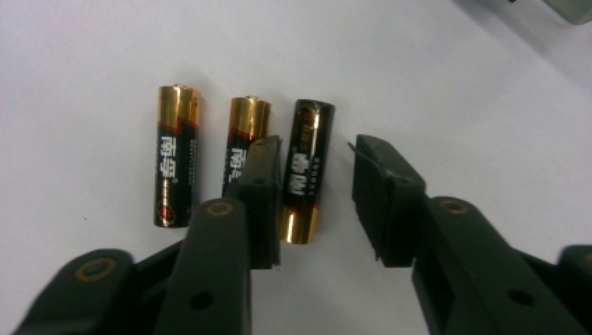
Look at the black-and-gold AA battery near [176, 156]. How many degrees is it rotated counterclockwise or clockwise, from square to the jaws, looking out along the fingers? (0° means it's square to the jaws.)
5° clockwise

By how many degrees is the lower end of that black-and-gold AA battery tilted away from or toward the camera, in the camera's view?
5° away from the camera

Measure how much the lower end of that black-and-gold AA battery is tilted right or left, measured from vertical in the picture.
3° left

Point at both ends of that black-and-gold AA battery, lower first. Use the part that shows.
[172, 227] and [180, 85]

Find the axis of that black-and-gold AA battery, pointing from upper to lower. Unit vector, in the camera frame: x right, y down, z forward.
[-0.09, 0.99, 0.09]

